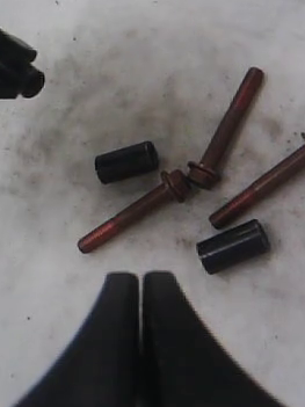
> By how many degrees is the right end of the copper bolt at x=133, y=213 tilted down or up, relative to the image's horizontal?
34 degrees up
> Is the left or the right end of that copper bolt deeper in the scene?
the left end
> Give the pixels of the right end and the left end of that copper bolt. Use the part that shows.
x=186, y=177 and x=80, y=250
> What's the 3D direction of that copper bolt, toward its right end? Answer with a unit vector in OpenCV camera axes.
(0.79, -0.54, -0.29)
